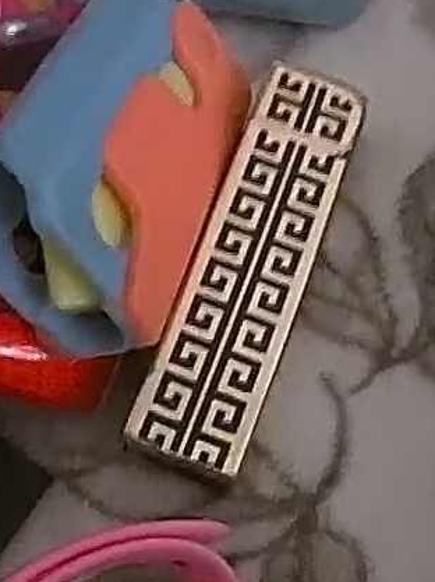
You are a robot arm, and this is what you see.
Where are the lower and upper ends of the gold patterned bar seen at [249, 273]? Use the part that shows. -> [177, 470] and [318, 75]
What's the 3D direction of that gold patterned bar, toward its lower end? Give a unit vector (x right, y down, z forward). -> x=-0.33, y=0.87, z=-0.36
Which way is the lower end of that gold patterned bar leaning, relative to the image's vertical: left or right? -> Left.
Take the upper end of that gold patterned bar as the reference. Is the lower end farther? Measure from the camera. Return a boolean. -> False
